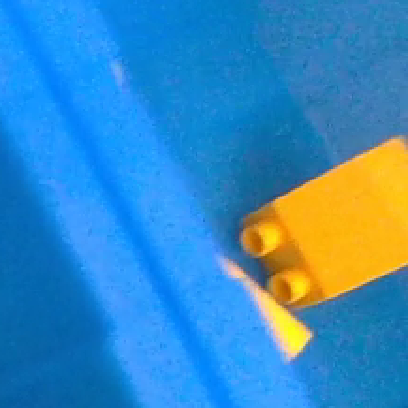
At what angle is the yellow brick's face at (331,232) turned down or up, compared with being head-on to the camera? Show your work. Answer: Normal (right, down, forward): x=-0.17, y=0.03, z=-0.99
Result: Down by 4°
